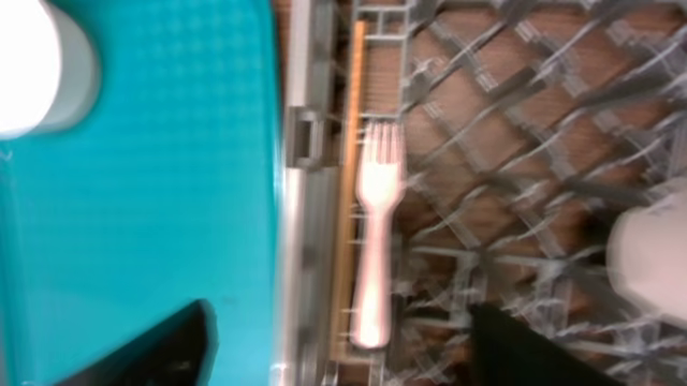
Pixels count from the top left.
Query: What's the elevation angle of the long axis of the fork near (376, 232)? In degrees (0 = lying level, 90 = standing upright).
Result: 13 degrees
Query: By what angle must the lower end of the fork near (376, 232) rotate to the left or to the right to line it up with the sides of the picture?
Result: turn it 3 degrees right
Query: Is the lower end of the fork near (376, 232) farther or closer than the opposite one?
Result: farther
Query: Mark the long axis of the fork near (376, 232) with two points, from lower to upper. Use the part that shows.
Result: (369, 348) and (383, 123)
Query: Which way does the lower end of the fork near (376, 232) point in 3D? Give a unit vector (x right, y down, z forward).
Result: [-0.02, 0.95, 0.31]
